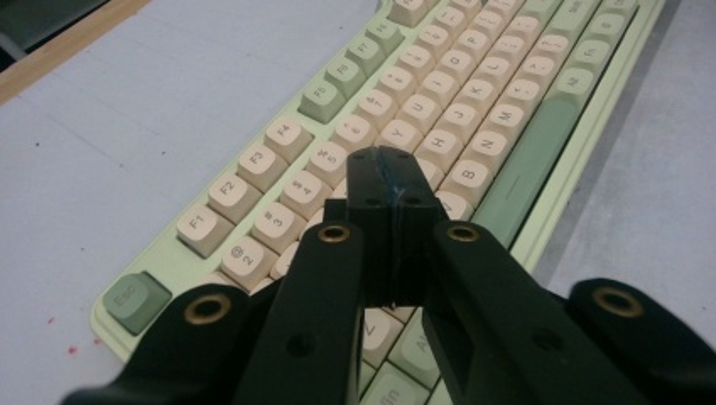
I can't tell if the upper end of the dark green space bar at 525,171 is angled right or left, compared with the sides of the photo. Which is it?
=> right
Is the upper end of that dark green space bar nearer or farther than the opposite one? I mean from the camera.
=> farther
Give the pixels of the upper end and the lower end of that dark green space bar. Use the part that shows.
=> 567,99 and 488,236
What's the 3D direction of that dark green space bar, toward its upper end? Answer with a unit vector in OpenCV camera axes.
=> [0.57, -0.74, 0.35]
